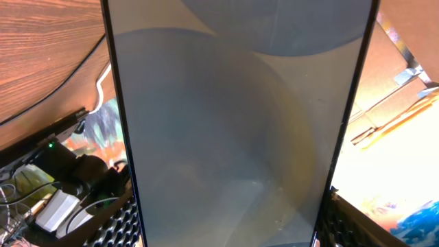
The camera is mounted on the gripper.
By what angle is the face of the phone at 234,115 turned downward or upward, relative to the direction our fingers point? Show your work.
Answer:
Normal (right, down, forward): x=-0.03, y=0.38, z=-0.92
Fingers: x=0.01, y=-0.44, z=0.90
Result: up by 4 deg
